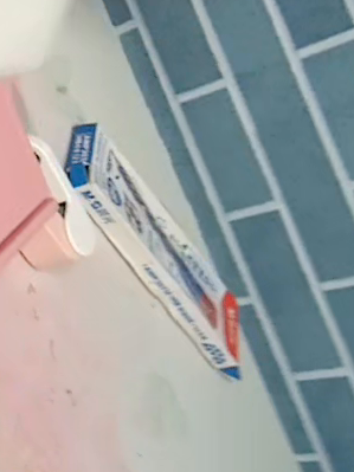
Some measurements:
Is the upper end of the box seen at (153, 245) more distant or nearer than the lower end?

nearer

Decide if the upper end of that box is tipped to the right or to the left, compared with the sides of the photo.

left

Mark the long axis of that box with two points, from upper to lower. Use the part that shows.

(66, 133) and (249, 370)

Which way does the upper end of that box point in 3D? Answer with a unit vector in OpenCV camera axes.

x=-0.43, y=-0.60, z=-0.67

